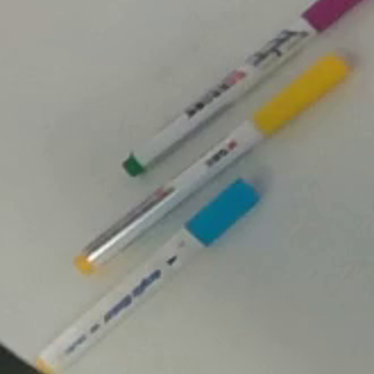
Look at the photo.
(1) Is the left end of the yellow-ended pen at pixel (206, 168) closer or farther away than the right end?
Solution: Farther away
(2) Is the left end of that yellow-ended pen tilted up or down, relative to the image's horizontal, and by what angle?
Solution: 38 degrees down
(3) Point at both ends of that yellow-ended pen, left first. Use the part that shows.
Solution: (78, 267) and (343, 60)
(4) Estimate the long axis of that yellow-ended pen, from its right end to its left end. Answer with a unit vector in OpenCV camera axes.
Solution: (-0.76, 0.63, 0.17)
